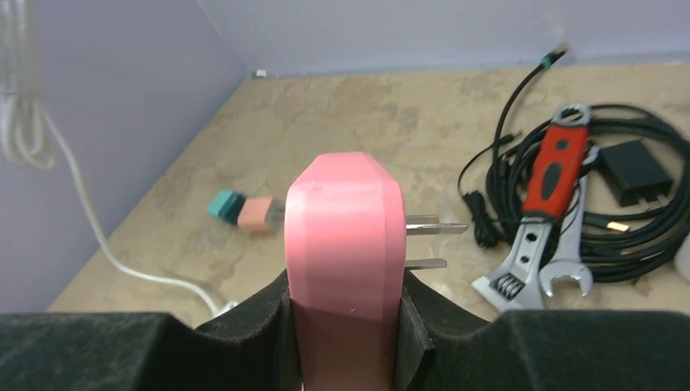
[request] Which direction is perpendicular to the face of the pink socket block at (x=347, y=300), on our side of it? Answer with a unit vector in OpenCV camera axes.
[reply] x=-0.02, y=0.35, z=-0.94
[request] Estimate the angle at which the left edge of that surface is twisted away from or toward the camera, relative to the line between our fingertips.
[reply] 0°
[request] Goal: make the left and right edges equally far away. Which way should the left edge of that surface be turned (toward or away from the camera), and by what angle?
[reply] Turn it toward the camera by 1°
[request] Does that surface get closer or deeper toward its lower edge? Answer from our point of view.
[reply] Deeper
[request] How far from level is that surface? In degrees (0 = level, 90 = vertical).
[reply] 63°
